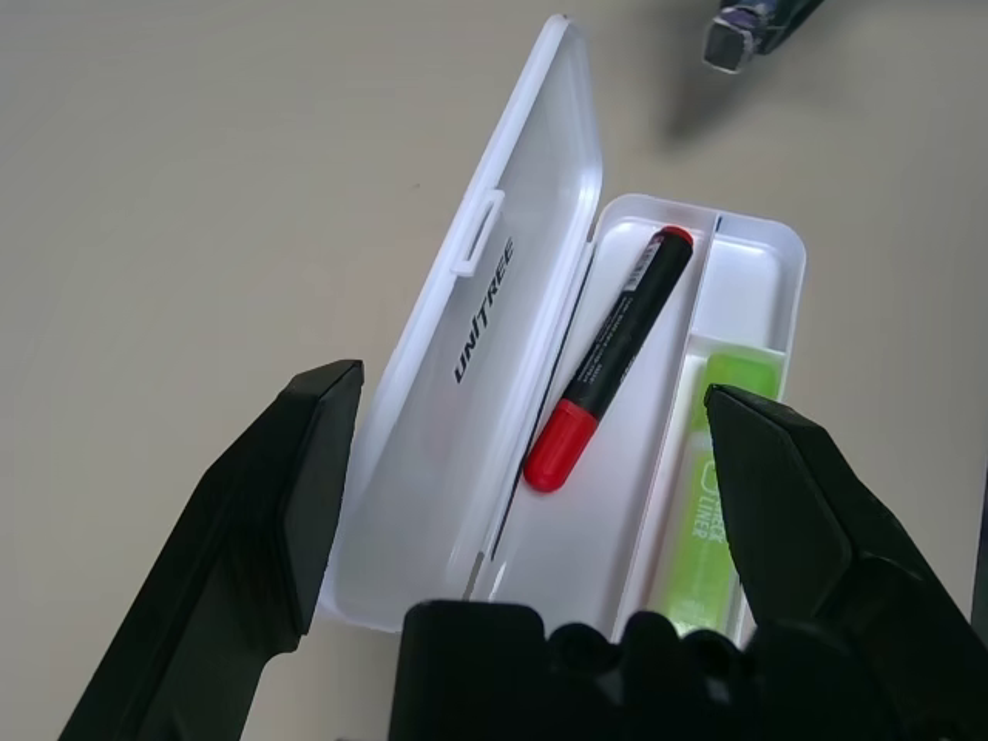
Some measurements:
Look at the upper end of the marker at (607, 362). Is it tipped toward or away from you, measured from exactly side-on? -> Away from me
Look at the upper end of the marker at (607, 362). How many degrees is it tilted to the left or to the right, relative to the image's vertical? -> To the right by 29 degrees
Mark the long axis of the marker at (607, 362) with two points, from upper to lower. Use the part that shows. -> (681, 228) and (535, 490)
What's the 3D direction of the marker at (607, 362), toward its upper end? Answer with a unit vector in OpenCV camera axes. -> [0.50, -0.80, 0.32]
